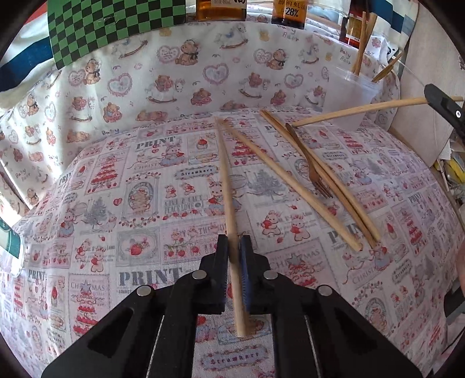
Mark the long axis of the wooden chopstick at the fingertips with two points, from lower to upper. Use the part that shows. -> (243, 337) and (220, 126)
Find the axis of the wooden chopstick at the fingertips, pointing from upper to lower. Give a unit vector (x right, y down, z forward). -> [0.10, 0.74, -0.66]
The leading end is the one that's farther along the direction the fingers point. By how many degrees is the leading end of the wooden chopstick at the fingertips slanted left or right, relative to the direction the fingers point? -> 6° left
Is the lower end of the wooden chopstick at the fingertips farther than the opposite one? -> no
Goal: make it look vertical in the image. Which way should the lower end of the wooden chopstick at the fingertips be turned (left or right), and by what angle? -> turn it 6° left
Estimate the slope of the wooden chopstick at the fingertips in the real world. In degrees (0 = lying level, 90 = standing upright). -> 3°
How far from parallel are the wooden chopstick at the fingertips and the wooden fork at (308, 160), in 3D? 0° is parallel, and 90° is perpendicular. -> 6°
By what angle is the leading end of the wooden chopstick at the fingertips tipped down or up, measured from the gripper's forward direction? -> 35° up
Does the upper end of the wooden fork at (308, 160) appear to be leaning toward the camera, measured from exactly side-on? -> no
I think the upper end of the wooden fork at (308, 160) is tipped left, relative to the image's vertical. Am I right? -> yes
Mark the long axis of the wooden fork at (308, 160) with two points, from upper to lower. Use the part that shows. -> (287, 122) and (326, 200)
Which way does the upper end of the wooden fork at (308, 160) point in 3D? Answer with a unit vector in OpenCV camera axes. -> [-0.09, -0.81, 0.59]
